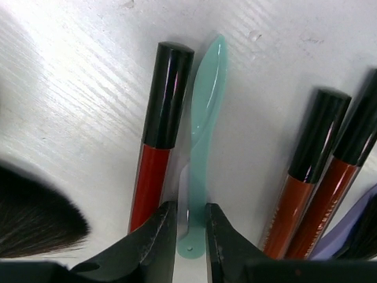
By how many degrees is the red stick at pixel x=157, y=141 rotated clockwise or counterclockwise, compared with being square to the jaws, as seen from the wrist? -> 16° clockwise
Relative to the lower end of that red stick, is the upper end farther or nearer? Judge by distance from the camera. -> nearer
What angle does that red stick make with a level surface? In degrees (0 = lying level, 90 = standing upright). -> 1°
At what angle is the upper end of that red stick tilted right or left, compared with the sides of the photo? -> 12° right
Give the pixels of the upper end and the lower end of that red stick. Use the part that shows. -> x=178, y=45 and x=138, y=233
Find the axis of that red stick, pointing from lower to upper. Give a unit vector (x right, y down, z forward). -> [0.24, -0.89, -0.39]
